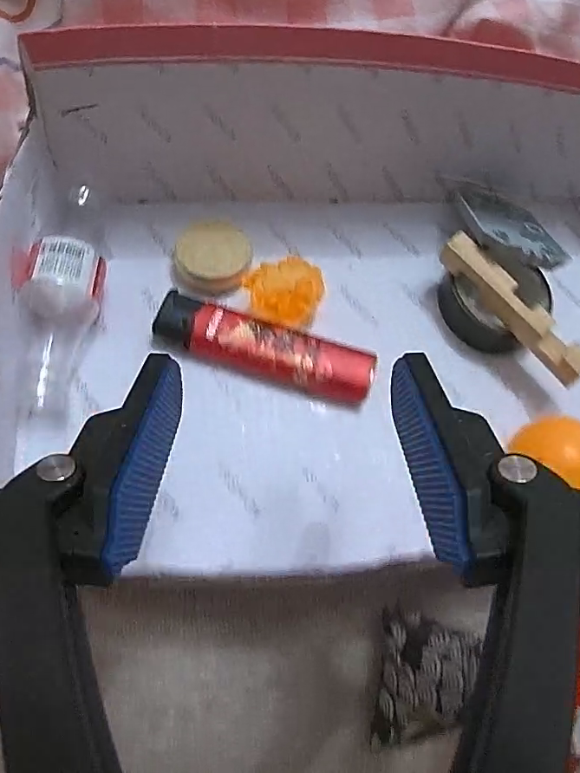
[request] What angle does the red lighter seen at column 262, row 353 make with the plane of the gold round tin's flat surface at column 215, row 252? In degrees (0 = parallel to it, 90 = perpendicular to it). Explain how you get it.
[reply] Ends: right column 371, row 387; left column 155, row 315
Axis, left to right (right, down, forward): (0.95, 0.31, 0.00)
Other normal: (0.04, -0.41, -0.91)
Result: 5°
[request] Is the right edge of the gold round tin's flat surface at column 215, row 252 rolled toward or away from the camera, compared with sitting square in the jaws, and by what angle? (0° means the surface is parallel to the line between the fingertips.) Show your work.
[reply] Normal (right, down, forward): (0.04, -0.41, -0.91)
Line between the fingertips: (1.00, 0.00, 0.03)
Result: away by 1°
